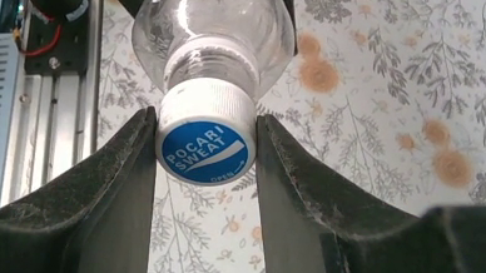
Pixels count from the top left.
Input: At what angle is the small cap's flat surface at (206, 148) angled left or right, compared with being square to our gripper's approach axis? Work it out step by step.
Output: Normal (right, down, forward): x=-0.01, y=0.65, z=-0.76
Fingers: x=-0.03, y=-0.85, z=0.52
Result: 3 deg left
